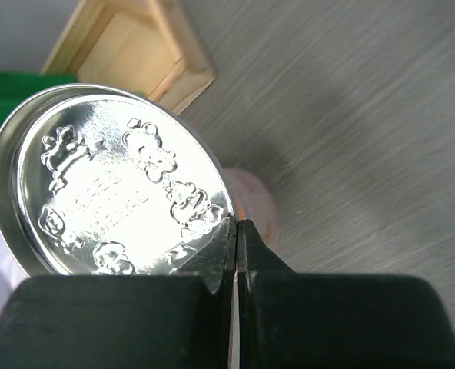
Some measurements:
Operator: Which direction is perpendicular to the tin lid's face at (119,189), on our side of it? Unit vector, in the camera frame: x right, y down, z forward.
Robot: x=-0.29, y=0.26, z=-0.92
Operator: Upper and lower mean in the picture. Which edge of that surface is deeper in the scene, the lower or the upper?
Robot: the lower edge
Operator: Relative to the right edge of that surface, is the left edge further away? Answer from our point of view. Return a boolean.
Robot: true
